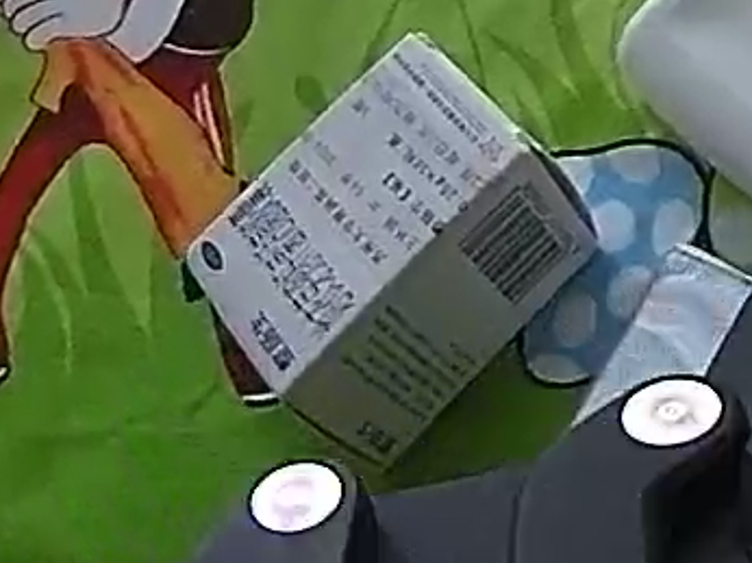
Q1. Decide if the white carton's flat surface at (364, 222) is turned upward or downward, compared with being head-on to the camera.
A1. up

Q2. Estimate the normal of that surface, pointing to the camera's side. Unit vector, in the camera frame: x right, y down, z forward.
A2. [-0.45, -0.41, -0.79]

